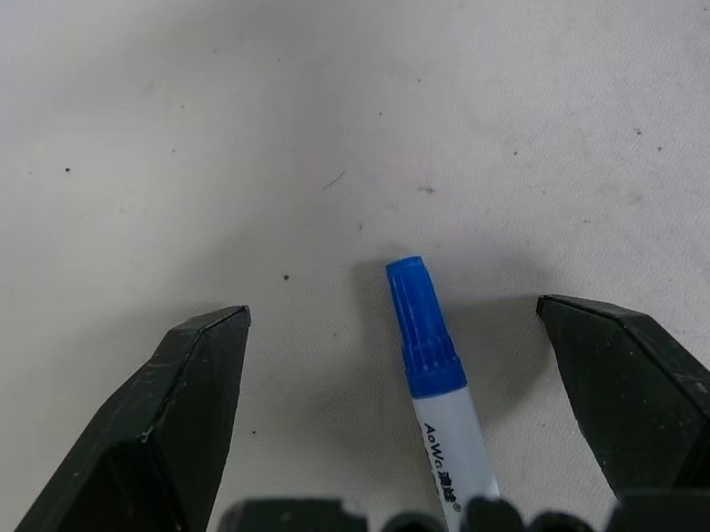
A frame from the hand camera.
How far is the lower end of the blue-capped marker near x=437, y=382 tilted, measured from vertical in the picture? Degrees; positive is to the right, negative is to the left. 16
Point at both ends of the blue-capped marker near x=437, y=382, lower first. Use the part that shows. x=477, y=527 and x=403, y=258
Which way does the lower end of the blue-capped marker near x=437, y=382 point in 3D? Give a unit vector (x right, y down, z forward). x=0.24, y=0.94, z=-0.23
